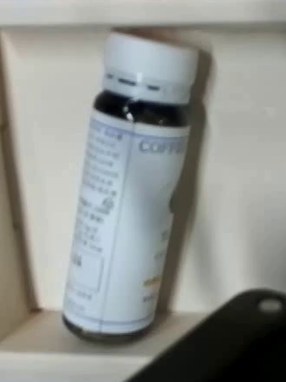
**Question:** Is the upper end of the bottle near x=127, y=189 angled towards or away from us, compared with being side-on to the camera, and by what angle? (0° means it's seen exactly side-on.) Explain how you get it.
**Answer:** Ends: upper x=147, y=38; lower x=107, y=341
Axis, lower to upper (right, down, forward): [0.12, -0.93, -0.35]
Result: towards by 22 degrees

